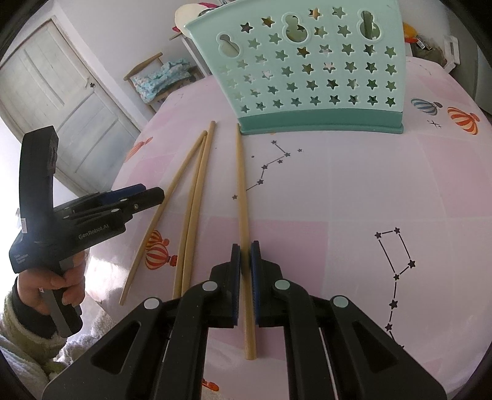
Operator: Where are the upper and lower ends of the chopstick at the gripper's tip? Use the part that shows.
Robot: column 238, row 124 and column 250, row 360
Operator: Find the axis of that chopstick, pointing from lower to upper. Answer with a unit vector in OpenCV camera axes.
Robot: x=-0.05, y=-0.80, z=0.59
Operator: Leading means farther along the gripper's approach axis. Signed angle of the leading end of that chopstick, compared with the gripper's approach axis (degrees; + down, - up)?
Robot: -40
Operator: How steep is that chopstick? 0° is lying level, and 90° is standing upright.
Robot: 0 deg
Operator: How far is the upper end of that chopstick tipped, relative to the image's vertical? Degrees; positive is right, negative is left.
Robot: -3
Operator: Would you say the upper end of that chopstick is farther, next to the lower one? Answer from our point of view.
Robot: yes
